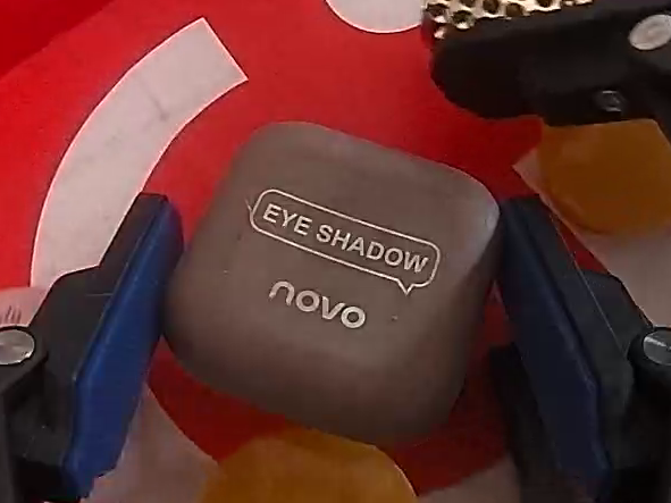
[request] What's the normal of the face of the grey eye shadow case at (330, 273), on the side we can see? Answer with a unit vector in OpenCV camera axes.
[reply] x=0.02, y=-0.36, z=-0.93
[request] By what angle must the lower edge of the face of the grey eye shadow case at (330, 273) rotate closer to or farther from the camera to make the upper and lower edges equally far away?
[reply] Turn it 19° farther from the camera
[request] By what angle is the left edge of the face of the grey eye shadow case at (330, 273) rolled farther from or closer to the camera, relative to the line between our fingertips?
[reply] 0°
